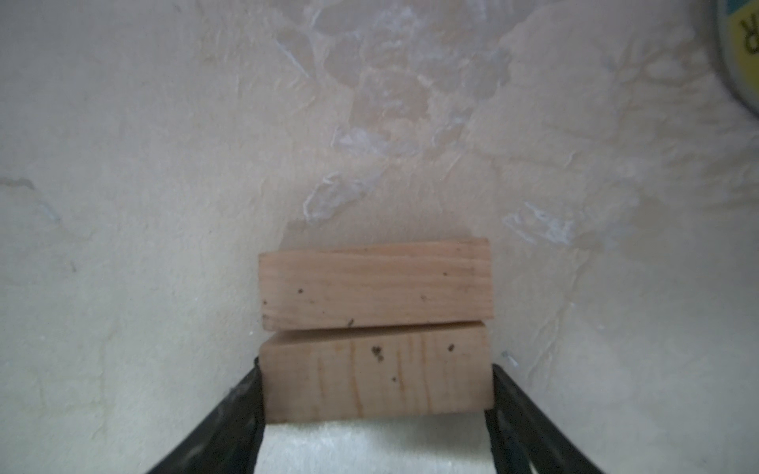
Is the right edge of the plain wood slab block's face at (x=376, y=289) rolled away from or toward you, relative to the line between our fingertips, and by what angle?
4° toward me
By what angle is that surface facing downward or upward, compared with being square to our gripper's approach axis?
27° upward
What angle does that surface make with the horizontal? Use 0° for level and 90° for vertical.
0°
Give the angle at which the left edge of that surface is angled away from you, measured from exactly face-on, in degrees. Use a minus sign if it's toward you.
4
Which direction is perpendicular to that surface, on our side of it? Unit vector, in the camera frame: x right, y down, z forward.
(-0.05, 0.01, -1.00)
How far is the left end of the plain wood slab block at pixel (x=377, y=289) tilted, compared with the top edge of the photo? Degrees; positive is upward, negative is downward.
-2
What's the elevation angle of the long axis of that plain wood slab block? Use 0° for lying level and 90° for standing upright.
0°
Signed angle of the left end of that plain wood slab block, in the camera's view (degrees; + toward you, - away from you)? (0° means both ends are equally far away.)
-4
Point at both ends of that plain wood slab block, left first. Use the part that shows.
(x=258, y=294) and (x=495, y=285)
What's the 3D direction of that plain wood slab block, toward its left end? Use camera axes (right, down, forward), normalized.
(-1.00, 0.04, 0.05)
